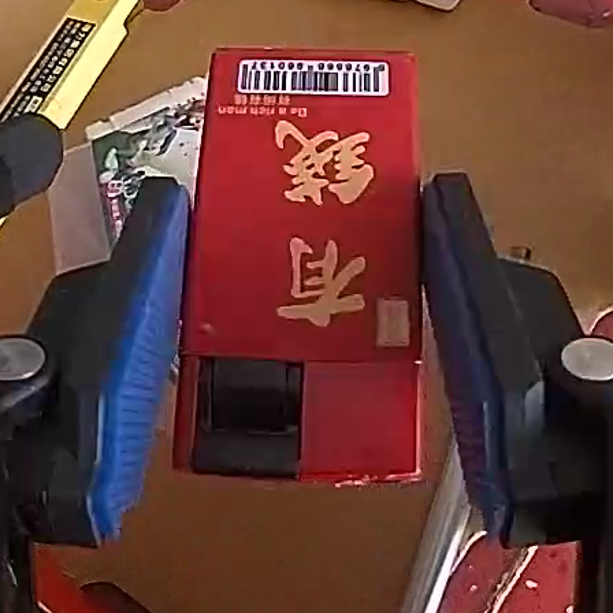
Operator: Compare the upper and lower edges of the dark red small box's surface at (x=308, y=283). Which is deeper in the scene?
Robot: The upper edge.
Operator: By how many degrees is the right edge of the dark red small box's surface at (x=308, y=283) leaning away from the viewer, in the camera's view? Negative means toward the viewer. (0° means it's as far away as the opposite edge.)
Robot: 0
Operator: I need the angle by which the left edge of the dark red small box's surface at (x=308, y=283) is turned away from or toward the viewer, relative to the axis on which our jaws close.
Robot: 0 degrees.
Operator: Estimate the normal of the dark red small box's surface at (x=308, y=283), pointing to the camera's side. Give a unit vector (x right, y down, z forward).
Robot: [0.00, -0.28, -0.96]
